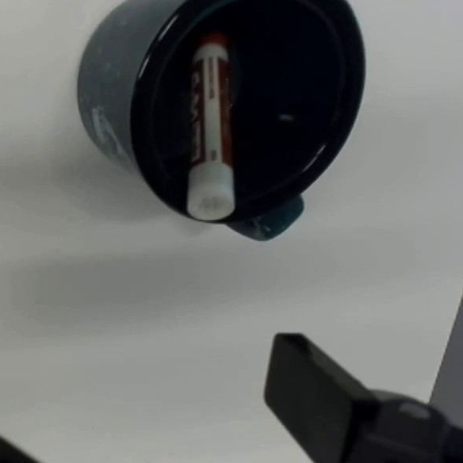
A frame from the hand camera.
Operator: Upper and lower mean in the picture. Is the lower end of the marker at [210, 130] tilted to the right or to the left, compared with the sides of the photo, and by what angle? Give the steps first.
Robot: Ends: lower [211, 220]; upper [209, 34]
Result: 0°
